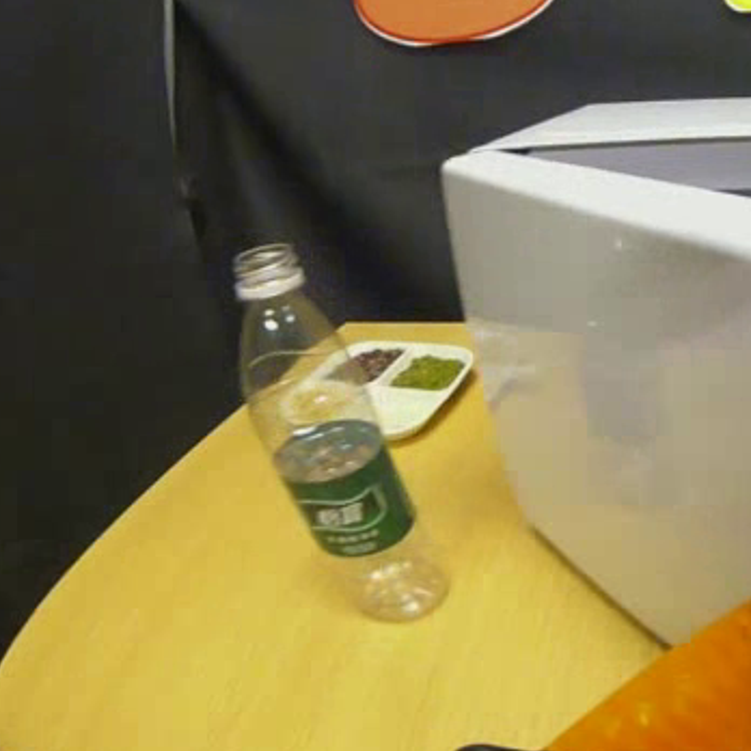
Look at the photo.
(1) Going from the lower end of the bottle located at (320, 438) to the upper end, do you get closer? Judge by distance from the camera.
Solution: yes
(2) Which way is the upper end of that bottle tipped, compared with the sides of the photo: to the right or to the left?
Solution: left
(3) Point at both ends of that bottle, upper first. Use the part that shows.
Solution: (259, 246) and (415, 620)
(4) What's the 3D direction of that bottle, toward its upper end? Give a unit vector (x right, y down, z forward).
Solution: (-0.28, -0.92, -0.27)
